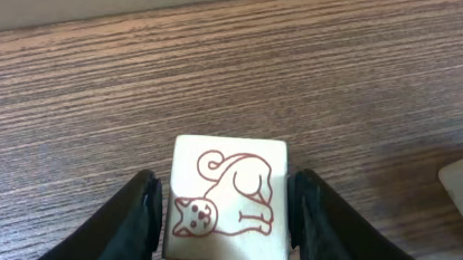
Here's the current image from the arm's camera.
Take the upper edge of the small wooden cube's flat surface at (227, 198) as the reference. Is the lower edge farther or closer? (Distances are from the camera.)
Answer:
Closer
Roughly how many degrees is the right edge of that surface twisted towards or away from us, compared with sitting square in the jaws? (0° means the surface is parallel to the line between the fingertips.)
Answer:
2 deg away
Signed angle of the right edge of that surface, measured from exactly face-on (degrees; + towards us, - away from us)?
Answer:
-1
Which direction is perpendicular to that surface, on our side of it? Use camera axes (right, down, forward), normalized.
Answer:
x=0.03, y=-0.32, z=-0.95
